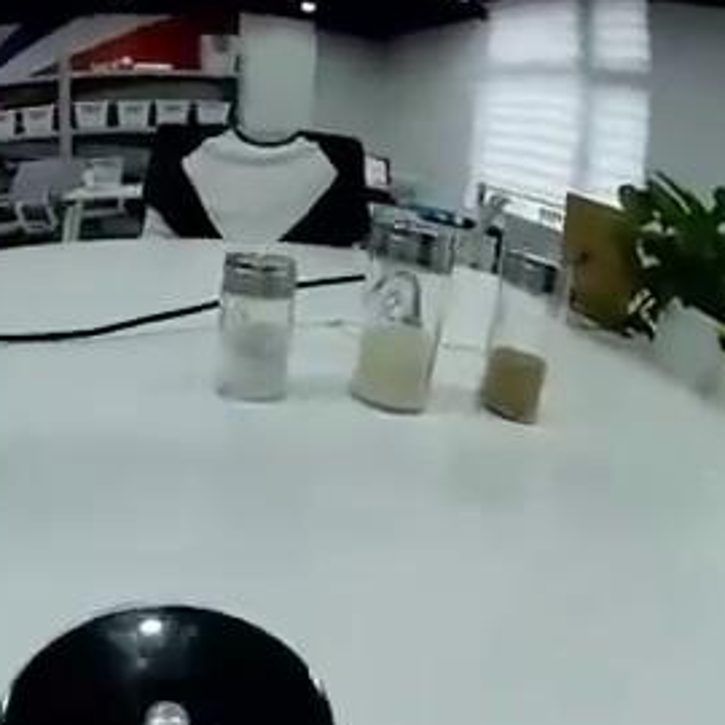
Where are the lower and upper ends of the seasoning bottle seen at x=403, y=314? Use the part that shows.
x=386, y=410 and x=414, y=218

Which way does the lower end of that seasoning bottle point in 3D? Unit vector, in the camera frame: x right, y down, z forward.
(-0.16, 0.94, 0.31)

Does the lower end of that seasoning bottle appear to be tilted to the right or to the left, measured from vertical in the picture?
Left.

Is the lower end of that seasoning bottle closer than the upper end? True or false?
False.

